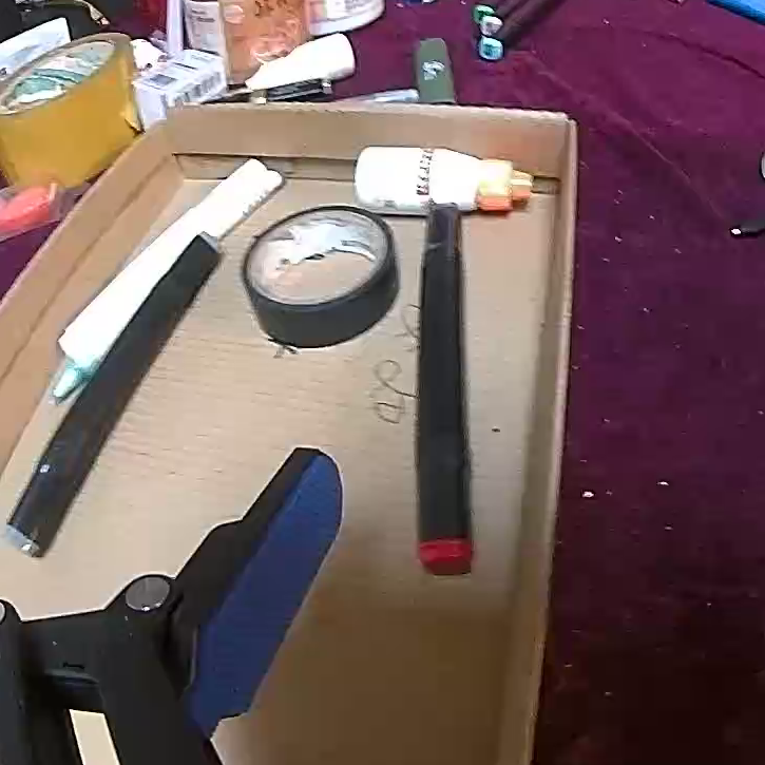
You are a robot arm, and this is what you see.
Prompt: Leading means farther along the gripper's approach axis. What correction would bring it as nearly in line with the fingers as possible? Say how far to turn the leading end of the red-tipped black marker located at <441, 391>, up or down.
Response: Turn it 29 degrees down.

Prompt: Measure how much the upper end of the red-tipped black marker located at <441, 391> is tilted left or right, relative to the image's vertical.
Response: 0 degrees.

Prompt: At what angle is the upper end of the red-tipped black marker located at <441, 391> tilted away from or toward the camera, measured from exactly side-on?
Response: 39 degrees away from the camera.

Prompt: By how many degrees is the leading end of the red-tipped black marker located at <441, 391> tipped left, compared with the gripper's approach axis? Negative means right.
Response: 9

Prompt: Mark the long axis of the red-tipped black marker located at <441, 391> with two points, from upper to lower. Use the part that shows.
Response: <444, 205> and <446, 575>

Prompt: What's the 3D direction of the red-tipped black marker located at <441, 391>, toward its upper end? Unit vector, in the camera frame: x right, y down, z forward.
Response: [0.06, -0.81, 0.59]

